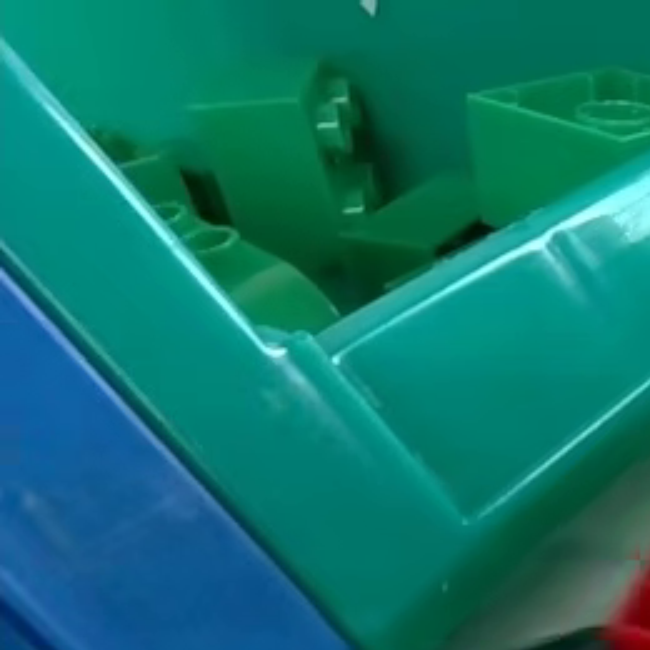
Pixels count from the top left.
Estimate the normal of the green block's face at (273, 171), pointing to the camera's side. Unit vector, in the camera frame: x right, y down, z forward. x=-0.61, y=0.20, z=-0.76
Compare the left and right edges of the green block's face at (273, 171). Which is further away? The left edge
